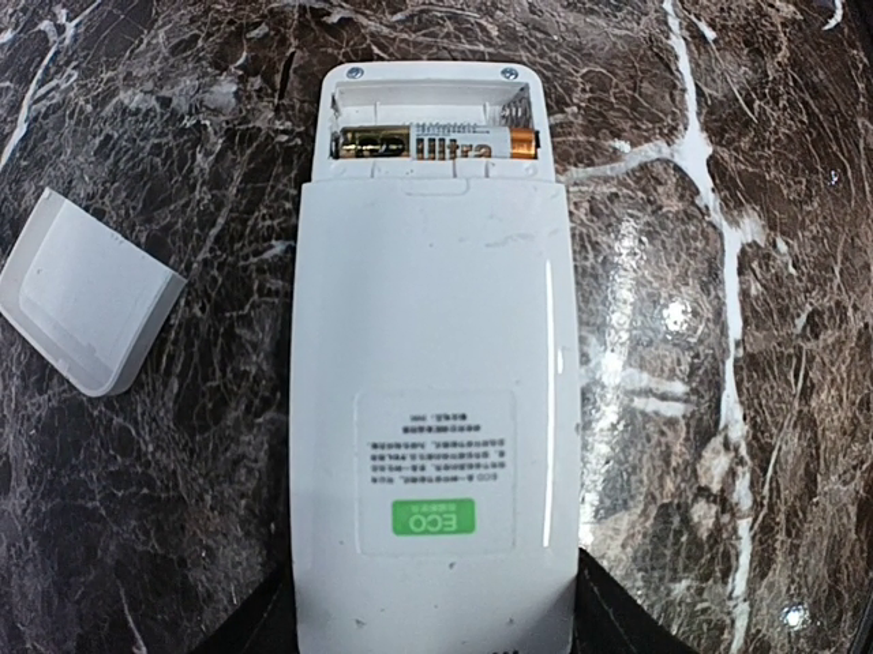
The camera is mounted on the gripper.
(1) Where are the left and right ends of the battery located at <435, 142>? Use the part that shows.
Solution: <333, 145> and <537, 144>
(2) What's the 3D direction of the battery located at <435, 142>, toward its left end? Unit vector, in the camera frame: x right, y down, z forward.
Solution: x=-1.00, y=-0.02, z=0.04
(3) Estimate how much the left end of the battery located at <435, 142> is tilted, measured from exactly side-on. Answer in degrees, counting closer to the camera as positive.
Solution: -3
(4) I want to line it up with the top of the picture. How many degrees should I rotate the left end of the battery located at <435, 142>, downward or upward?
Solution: 0°
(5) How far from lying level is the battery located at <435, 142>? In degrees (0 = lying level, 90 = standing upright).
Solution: 5°
